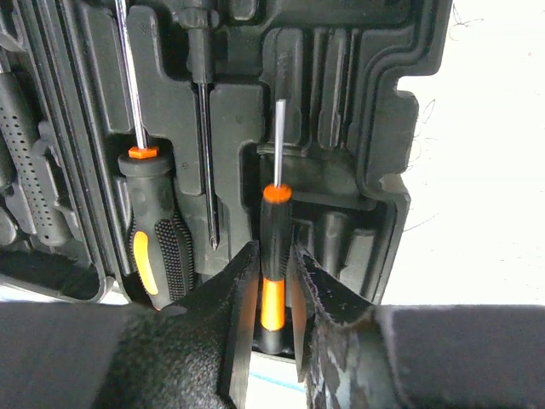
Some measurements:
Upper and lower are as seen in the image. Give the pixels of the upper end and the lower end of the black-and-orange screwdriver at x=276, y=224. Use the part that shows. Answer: x=281, y=99 and x=271, y=354
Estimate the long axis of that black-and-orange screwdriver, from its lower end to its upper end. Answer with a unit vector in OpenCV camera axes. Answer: (0.03, -0.92, -0.40)
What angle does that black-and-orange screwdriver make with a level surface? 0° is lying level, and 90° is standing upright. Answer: 3 deg
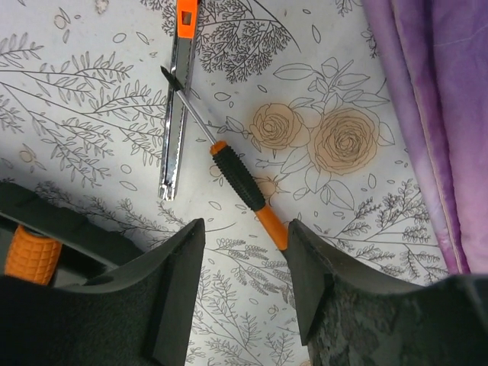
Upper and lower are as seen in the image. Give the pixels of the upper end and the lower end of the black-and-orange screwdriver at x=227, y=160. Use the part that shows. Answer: x=161, y=66 and x=288, y=247
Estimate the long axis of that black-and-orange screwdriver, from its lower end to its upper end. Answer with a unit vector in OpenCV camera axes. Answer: (-0.56, -0.80, -0.23)
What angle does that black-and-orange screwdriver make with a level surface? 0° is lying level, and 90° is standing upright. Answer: 5 deg
